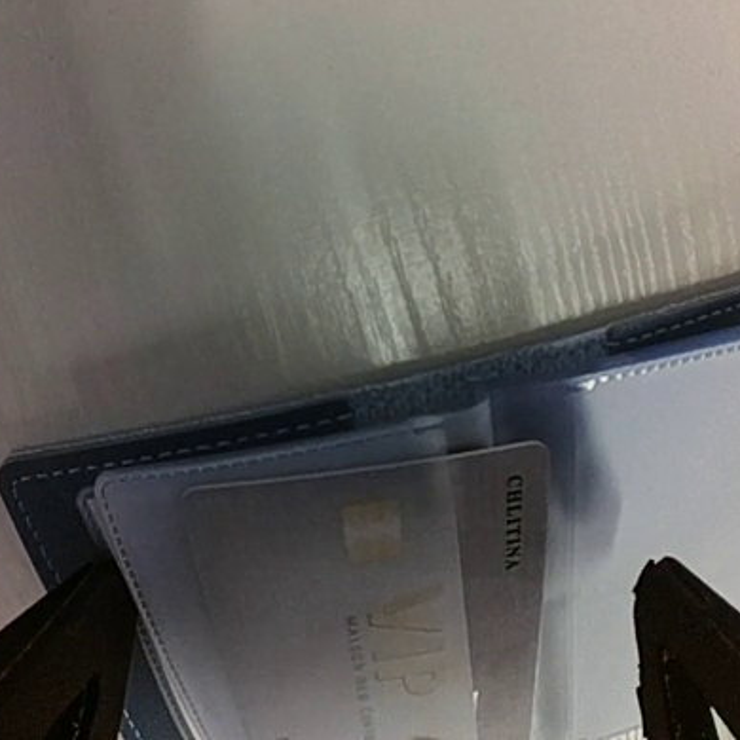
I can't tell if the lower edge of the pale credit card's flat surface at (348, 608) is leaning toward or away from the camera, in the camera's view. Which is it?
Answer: away
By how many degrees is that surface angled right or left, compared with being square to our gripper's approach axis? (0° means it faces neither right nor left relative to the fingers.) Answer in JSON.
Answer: {"direction": "right", "degrees": 9}
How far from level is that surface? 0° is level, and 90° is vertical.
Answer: 2°
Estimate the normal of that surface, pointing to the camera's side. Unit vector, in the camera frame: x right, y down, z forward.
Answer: [0.14, 0.33, -0.93]
